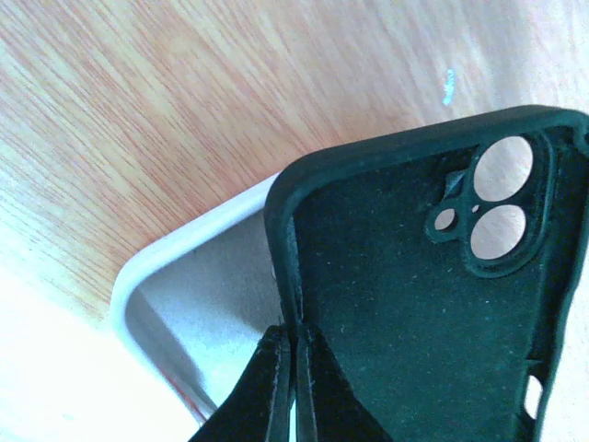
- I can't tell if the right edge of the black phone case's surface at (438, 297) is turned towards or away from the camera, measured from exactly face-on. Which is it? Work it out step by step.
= Normal (right, down, forward): x=0.30, y=0.33, z=-0.89
Result: Away from the camera.
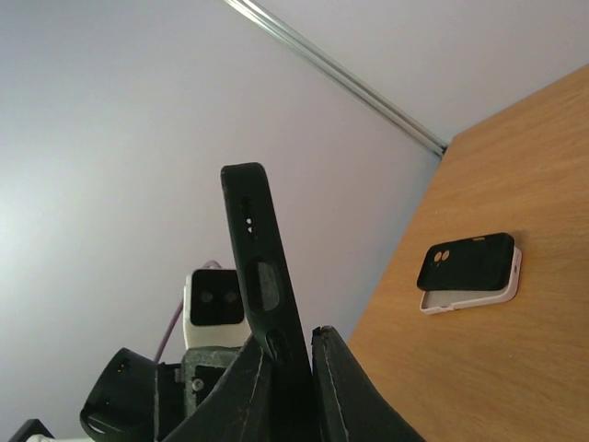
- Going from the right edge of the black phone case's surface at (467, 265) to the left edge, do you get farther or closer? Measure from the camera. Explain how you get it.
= Normal (right, down, forward): x=-0.83, y=-0.53, z=-0.16
Result: Farther.
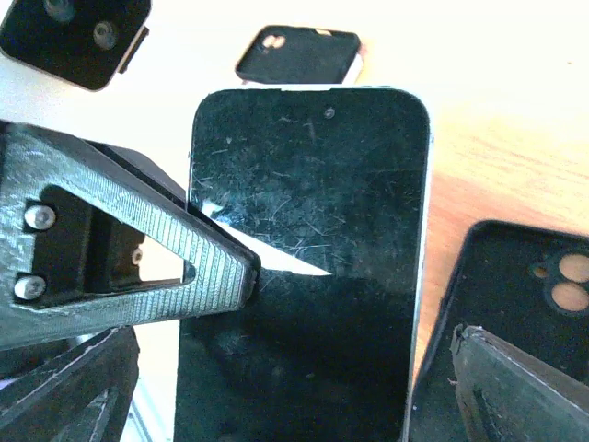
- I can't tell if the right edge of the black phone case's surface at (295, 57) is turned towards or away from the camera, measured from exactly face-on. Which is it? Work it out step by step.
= Normal (right, down, forward): x=-0.45, y=-0.41, z=-0.79
Result: Towards the camera.
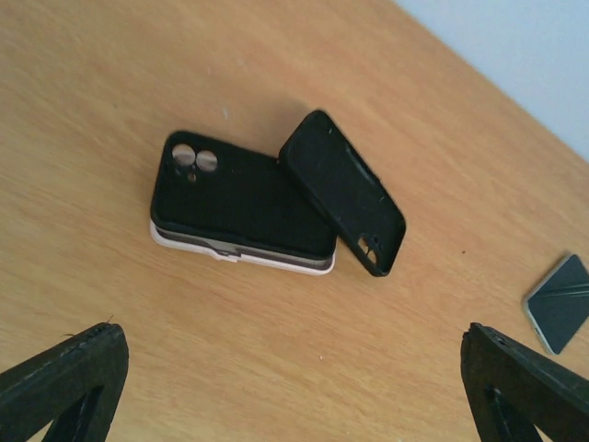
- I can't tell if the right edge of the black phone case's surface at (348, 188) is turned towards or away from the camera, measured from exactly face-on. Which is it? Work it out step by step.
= Normal (right, down, forward): x=0.58, y=-0.12, z=-0.81
Result: Away from the camera.
